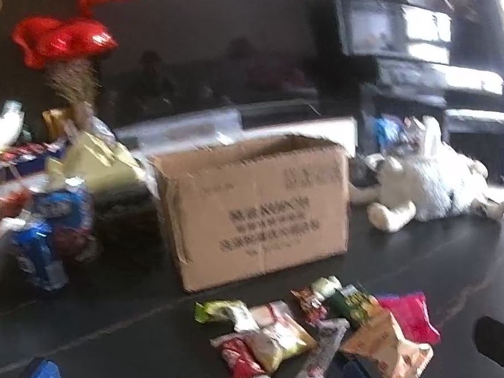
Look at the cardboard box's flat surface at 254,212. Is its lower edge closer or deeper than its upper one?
deeper

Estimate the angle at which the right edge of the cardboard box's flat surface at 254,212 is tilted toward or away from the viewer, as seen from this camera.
22 degrees away from the viewer

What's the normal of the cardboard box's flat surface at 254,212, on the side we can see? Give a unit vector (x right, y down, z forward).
x=0.35, y=0.31, z=-0.89

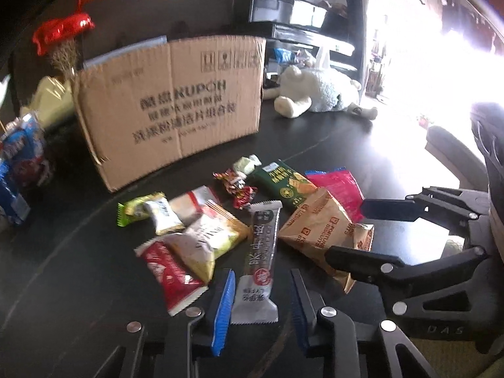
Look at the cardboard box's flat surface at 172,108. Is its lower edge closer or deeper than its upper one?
deeper

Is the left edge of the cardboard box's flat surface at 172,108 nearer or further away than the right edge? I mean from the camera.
nearer

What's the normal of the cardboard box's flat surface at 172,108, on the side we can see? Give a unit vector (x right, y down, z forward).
x=0.61, y=0.59, z=-0.52

